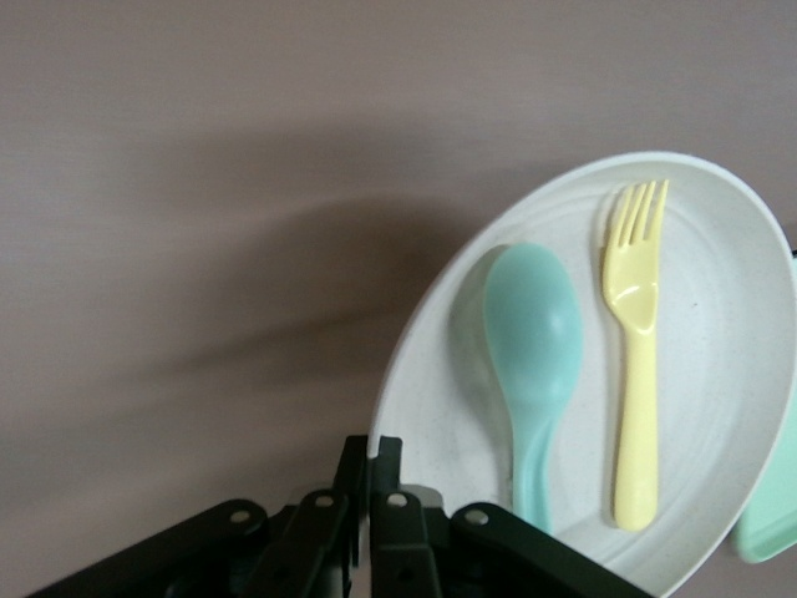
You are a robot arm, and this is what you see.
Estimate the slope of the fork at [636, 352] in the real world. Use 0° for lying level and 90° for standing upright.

2°.

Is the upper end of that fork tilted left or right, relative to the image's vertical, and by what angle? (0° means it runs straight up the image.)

Left by 1°.

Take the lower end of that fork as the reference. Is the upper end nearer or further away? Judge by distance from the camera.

Nearer.

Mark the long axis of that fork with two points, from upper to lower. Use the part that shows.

[631, 183] and [640, 533]

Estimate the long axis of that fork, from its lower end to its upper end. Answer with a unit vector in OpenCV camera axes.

[-0.19, -0.93, -0.32]

